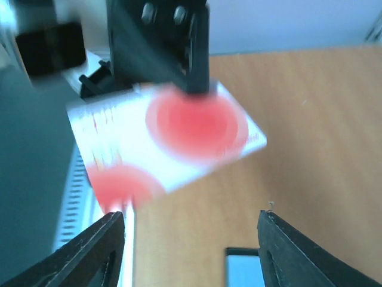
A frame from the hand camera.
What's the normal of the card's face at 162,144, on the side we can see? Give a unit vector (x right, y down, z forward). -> x=0.17, y=-0.53, z=-0.83
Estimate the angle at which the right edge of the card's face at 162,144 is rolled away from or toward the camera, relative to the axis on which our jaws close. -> 10° away
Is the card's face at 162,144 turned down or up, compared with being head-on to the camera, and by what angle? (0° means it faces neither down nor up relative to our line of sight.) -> 32° up
